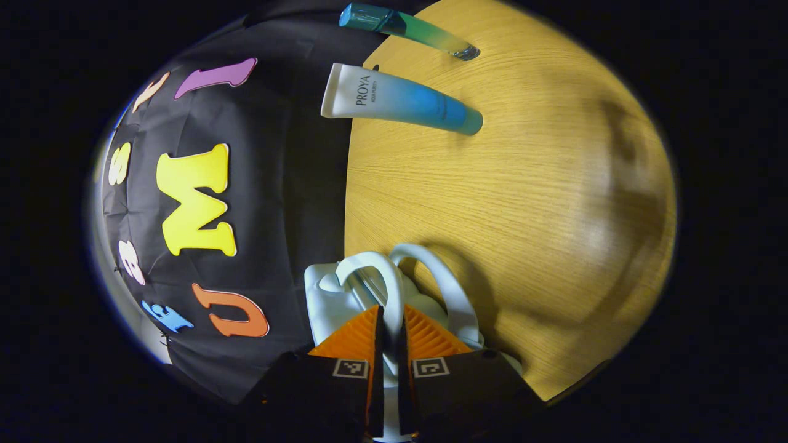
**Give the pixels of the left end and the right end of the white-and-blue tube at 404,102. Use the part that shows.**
323,93 and 481,124

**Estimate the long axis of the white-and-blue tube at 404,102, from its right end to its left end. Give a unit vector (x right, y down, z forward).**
[-0.91, 0.07, -0.41]

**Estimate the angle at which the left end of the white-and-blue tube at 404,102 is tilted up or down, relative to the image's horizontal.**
Up by 11 degrees

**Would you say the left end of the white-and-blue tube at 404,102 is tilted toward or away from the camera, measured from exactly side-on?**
Toward

